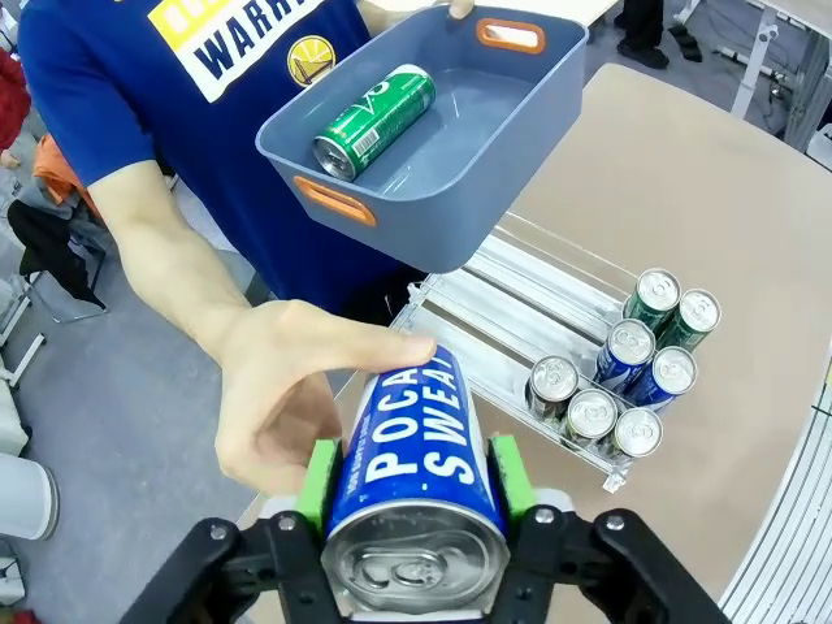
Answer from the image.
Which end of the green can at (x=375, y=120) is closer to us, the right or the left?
The left end.
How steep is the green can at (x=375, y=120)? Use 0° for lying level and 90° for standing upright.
2°.
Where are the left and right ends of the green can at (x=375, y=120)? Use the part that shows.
(x=325, y=169) and (x=427, y=73)
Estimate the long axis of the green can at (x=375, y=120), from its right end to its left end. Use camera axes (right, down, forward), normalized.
x=-0.59, y=0.76, z=-0.27
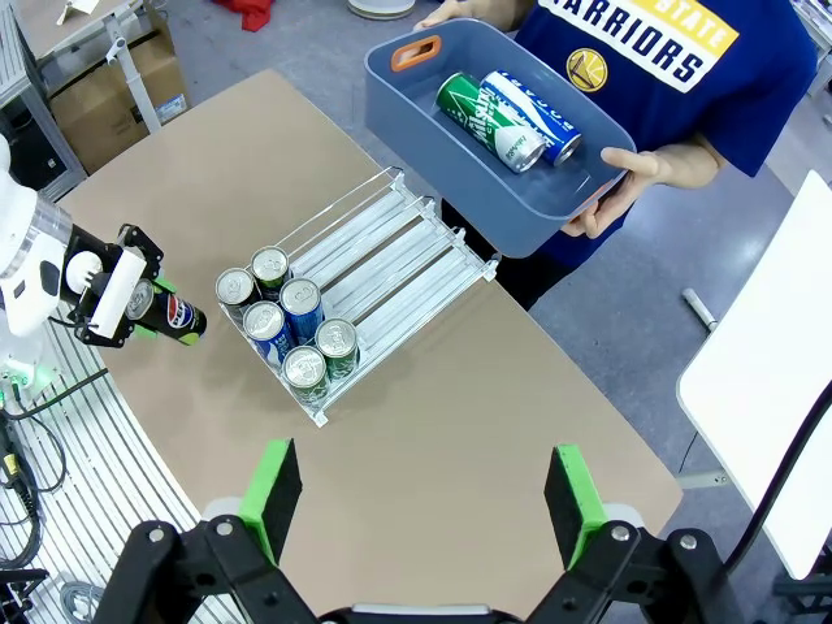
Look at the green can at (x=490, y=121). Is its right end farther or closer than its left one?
Closer.
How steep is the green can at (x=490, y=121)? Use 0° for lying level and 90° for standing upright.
1°.
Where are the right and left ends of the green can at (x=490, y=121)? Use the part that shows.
(x=536, y=160) and (x=443, y=83)
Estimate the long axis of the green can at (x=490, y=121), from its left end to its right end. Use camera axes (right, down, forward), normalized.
x=0.68, y=0.71, z=-0.17
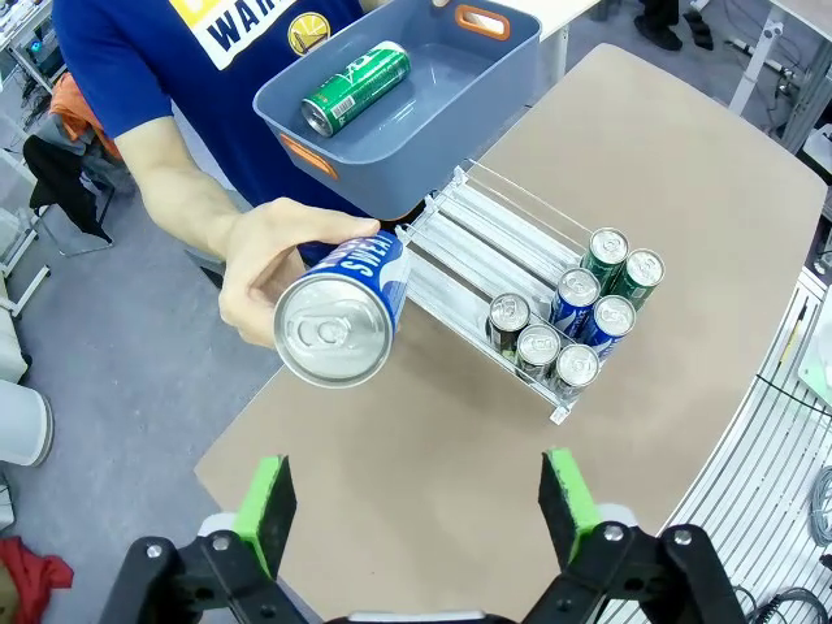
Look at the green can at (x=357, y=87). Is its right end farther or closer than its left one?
Farther.
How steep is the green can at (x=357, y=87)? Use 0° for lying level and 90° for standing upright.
3°.
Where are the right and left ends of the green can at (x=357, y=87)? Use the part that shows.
(x=405, y=52) and (x=309, y=124)
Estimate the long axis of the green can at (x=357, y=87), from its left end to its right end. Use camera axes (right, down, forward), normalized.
x=0.68, y=-0.70, z=0.19
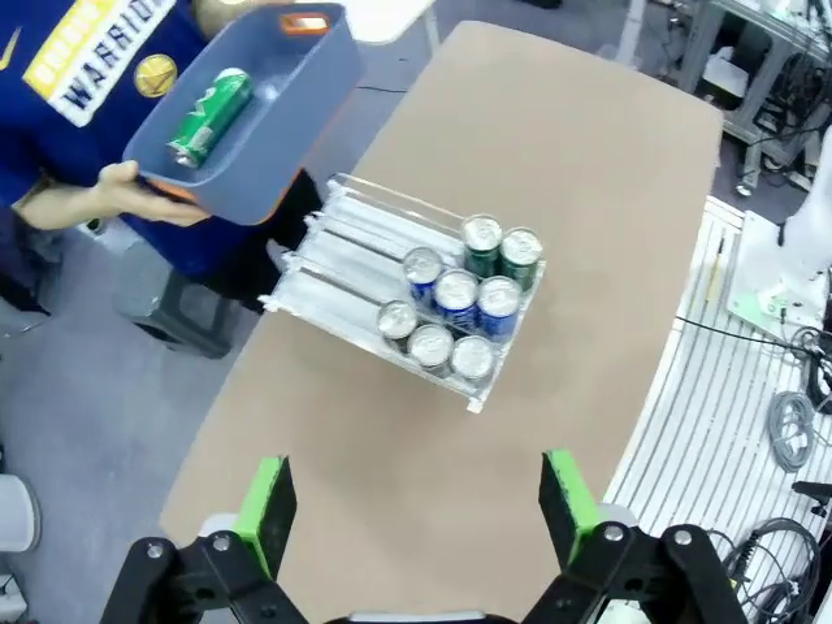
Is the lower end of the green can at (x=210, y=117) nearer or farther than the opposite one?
Nearer.
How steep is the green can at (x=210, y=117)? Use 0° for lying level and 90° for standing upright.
0°.
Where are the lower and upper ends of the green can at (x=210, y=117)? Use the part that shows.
(x=177, y=163) and (x=246, y=72)
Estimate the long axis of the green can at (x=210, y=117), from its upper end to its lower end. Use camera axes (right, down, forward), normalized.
x=-0.45, y=0.87, z=-0.20
